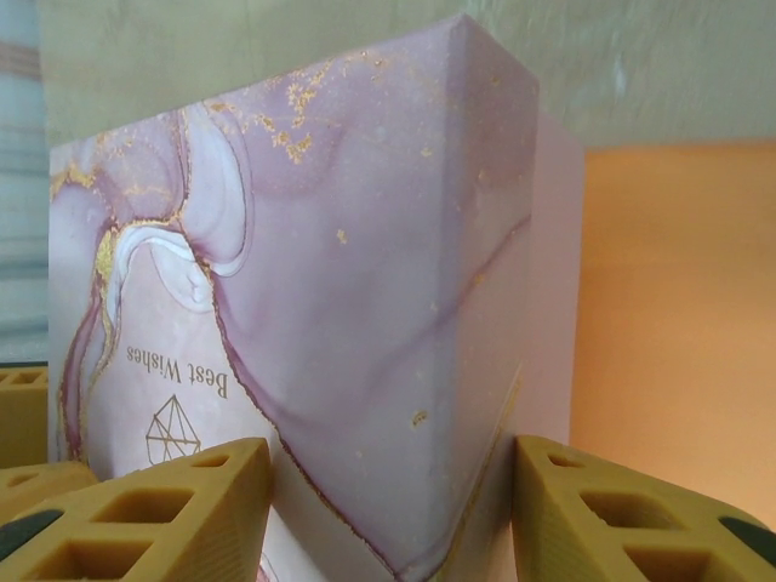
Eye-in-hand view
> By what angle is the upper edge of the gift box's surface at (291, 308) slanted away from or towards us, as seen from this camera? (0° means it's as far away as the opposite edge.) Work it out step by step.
Normal (right, down, forward): [-0.60, 0.03, -0.80]
Result: 5 deg towards
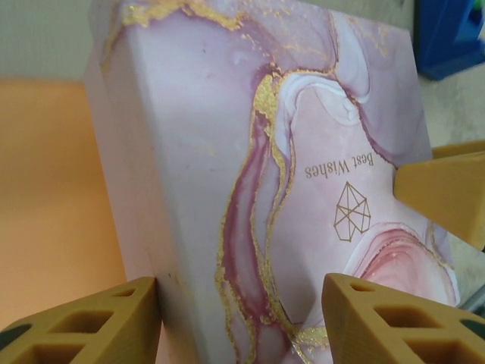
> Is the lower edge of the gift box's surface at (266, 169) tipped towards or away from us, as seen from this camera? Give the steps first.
Normal (right, down, forward): [0.59, -0.09, -0.80]
Result: towards
